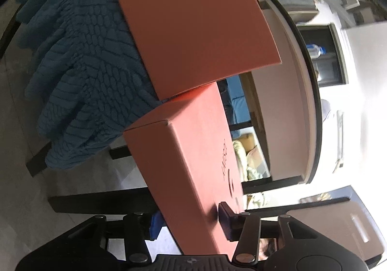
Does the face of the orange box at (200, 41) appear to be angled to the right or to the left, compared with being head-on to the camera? left
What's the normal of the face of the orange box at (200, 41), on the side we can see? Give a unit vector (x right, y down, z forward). x=-0.20, y=0.35, z=-0.92
